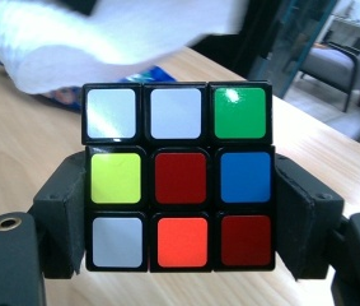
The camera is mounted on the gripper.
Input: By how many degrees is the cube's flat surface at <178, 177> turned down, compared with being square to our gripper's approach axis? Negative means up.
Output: -19
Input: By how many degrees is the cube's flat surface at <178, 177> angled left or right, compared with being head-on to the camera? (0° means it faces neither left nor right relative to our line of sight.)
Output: 4 degrees right
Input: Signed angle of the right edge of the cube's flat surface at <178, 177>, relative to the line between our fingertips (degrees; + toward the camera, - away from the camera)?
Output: 2
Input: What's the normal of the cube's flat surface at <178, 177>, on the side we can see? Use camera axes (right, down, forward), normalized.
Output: (0.07, -0.02, -1.00)
